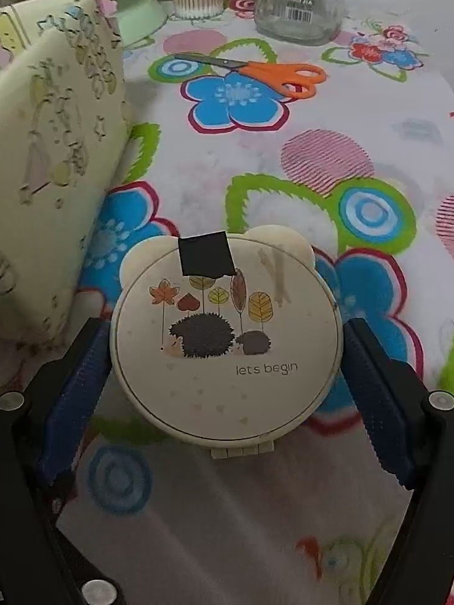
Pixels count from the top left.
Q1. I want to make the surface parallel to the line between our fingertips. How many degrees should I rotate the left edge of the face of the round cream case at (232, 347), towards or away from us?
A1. turn it towards us by 2 deg

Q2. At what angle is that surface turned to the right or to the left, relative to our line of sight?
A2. 0 deg

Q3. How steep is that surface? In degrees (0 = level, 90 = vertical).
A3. 1 deg

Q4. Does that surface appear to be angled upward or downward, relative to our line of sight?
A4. upward

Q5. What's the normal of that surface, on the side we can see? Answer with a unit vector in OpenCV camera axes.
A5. (-0.02, -0.45, -0.89)

